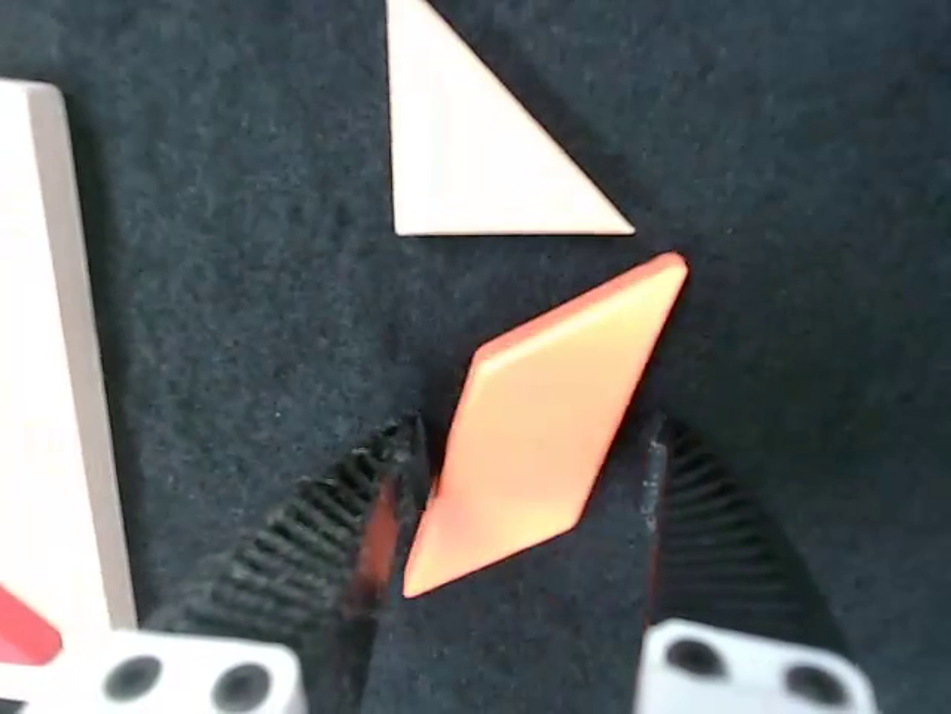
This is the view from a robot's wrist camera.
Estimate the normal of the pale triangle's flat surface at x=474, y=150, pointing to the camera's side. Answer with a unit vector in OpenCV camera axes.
[-0.04, 0.40, -0.91]

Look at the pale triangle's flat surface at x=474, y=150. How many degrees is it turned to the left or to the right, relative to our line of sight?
3 deg left.

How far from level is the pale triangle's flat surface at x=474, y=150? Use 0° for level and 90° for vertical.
2 deg.

